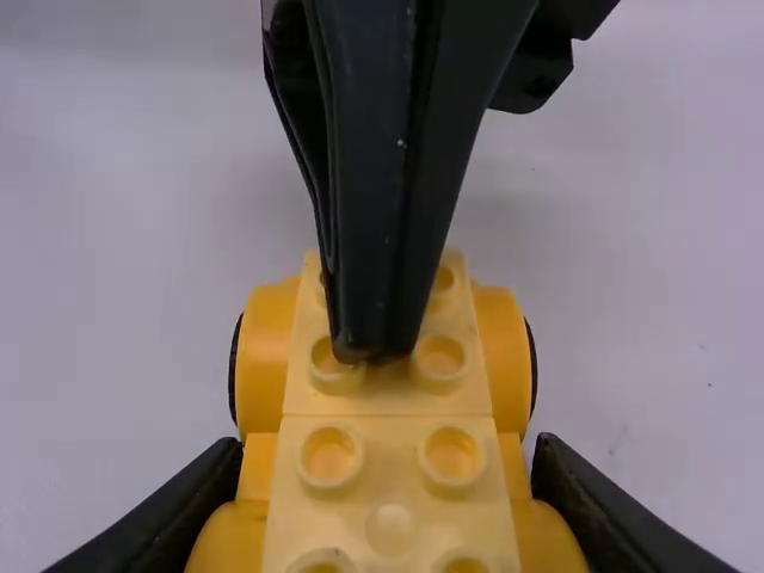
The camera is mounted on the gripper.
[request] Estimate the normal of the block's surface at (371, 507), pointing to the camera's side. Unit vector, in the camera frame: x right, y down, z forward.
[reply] x=0.01, y=-0.65, z=-0.76
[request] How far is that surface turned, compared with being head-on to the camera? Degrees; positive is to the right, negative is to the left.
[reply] 0
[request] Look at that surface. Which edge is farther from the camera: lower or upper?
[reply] upper
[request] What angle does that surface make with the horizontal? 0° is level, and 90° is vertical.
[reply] 1°
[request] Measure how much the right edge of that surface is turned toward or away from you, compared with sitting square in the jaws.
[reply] away by 2°
